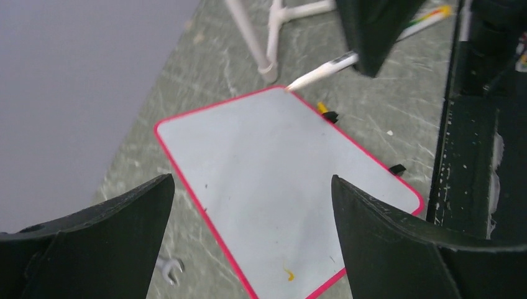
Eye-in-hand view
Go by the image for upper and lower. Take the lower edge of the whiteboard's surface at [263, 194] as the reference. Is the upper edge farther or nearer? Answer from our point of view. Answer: farther
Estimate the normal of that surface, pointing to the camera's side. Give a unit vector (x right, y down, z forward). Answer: x=0.10, y=-0.71, z=-0.70
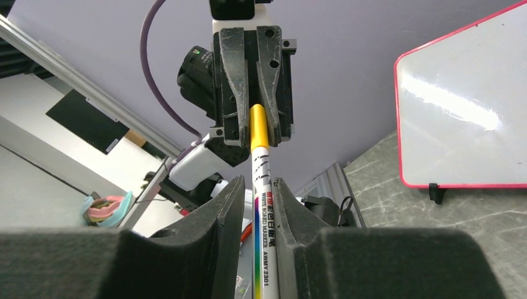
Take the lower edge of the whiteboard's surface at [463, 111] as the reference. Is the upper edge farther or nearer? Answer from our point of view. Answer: farther
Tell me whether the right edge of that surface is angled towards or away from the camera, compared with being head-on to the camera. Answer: towards
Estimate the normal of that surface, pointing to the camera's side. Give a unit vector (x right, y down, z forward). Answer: x=-0.85, y=-0.10, z=-0.51
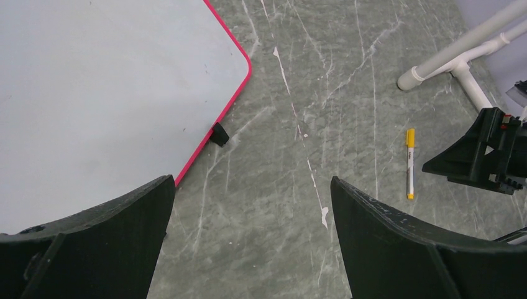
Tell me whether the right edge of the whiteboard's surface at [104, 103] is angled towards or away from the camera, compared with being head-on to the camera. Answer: away
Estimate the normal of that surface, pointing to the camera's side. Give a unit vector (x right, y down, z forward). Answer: x=0.72, y=-0.01, z=-0.69
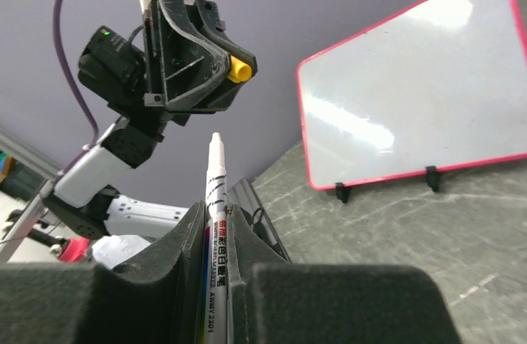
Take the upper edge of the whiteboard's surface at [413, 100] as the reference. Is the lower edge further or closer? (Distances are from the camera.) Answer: closer
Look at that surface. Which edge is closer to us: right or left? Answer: right
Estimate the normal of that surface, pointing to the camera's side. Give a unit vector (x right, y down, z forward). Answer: x=-0.65, y=-0.09, z=-0.76
